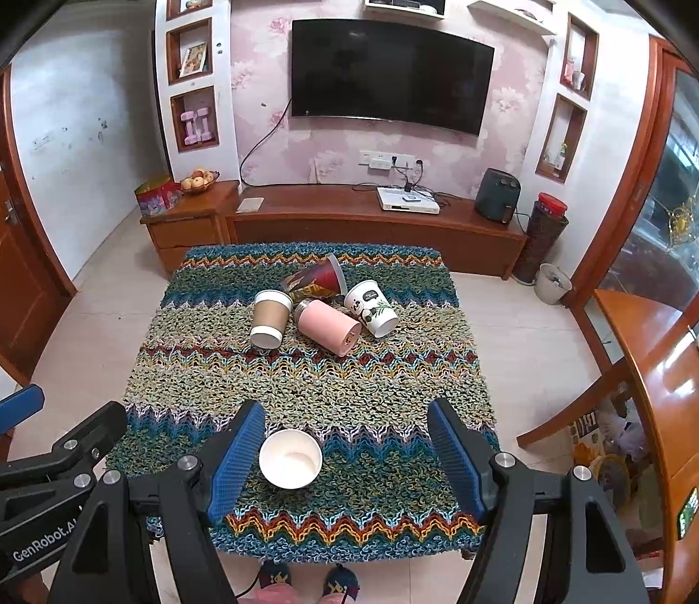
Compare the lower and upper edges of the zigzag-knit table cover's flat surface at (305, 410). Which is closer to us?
lower
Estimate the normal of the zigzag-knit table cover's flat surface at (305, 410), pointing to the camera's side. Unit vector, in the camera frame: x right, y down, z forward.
(0.05, -0.69, -0.72)
